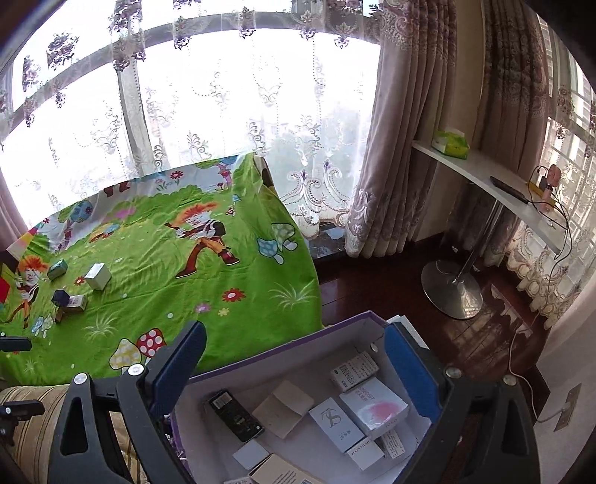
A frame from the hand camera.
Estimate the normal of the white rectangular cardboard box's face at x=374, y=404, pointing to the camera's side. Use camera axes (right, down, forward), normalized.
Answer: x=-0.25, y=-0.94, z=-0.25
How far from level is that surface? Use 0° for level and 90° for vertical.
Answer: 29°
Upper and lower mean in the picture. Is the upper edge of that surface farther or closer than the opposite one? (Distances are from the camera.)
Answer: farther
